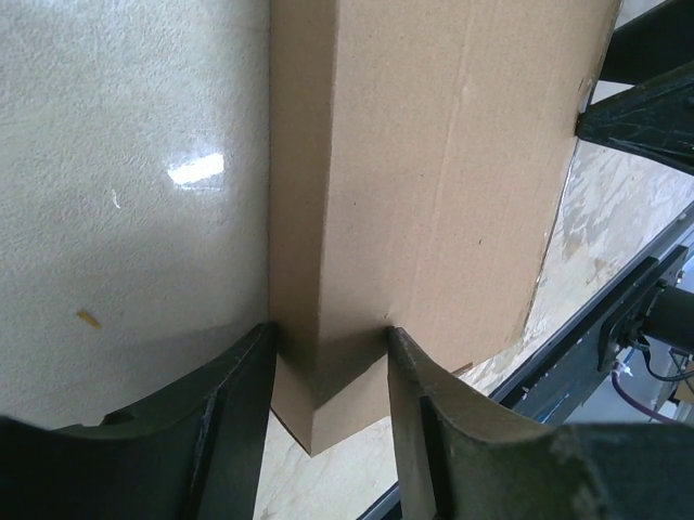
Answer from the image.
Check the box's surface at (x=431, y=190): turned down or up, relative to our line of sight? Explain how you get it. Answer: Normal (right, down, forward): (0.60, 0.38, -0.70)
Result: down
